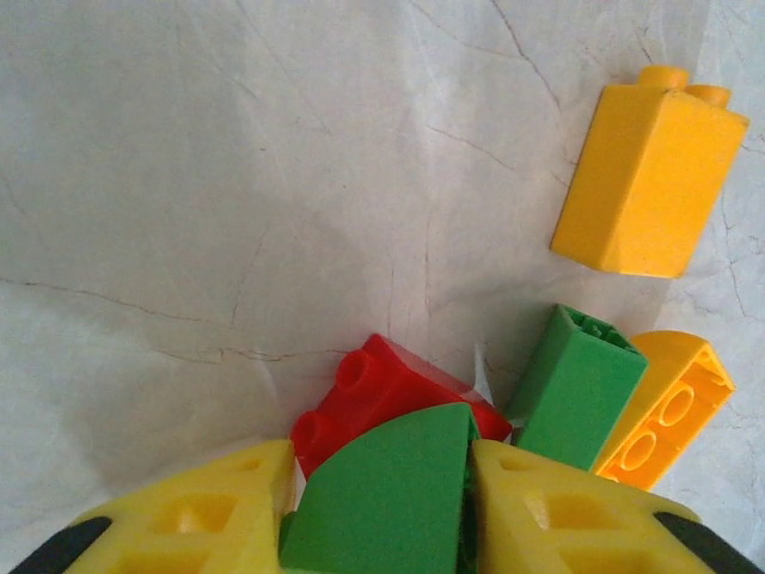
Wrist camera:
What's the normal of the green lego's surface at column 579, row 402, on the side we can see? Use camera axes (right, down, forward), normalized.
[-0.07, 0.12, -0.99]
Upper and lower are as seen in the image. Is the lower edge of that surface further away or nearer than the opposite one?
Further away.
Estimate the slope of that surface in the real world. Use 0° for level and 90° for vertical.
33 deg.
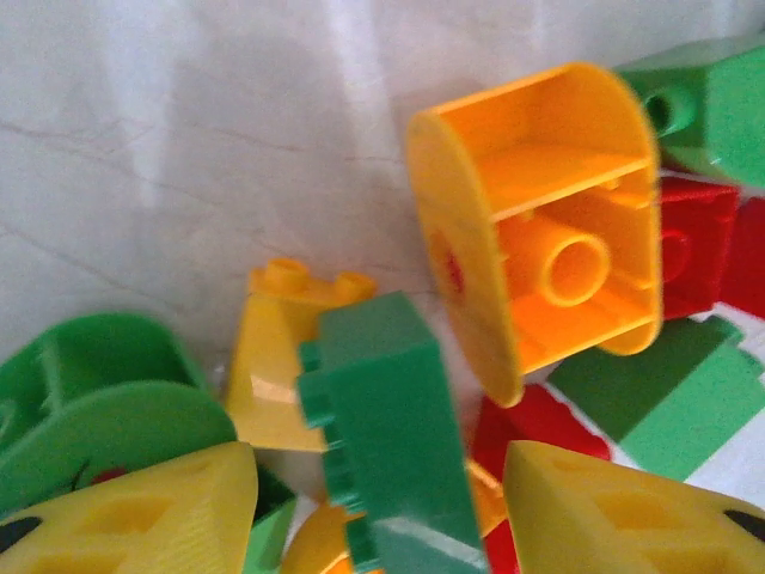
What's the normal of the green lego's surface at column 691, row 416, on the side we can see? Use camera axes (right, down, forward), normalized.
[0.25, 0.33, -0.91]
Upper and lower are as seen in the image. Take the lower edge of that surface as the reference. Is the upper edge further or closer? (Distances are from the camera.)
Closer.
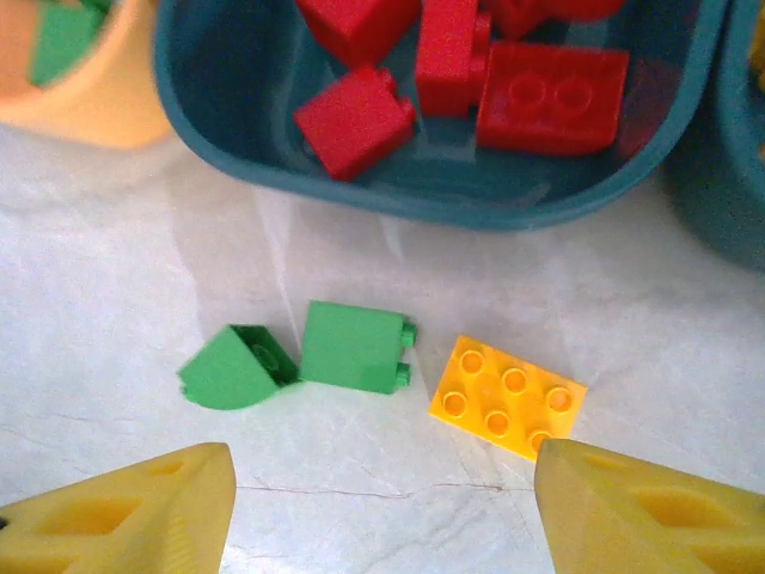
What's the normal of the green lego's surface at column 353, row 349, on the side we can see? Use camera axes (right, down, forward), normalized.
[-0.17, -0.08, -0.98]
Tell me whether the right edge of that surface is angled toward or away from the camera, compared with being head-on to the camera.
Toward.
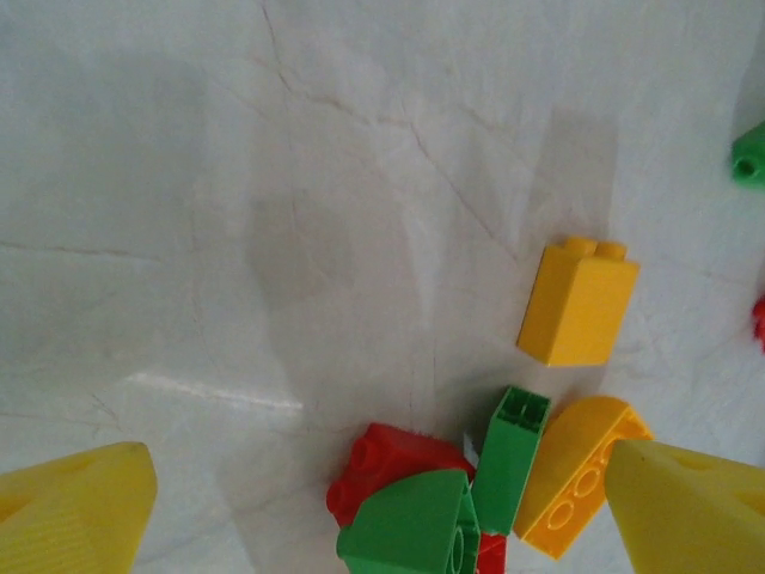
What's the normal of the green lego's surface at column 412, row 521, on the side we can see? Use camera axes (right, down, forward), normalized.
[-0.22, -0.87, -0.44]
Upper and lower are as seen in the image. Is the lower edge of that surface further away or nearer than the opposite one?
Nearer.
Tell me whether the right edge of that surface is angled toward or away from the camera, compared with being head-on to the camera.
Toward.
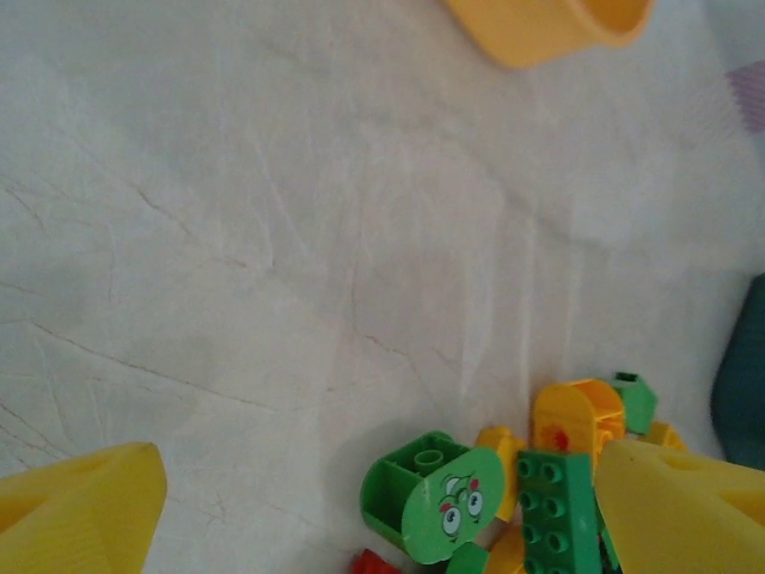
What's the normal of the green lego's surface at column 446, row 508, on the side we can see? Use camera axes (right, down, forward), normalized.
[0.59, -0.03, -0.81]
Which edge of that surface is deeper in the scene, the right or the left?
Right.
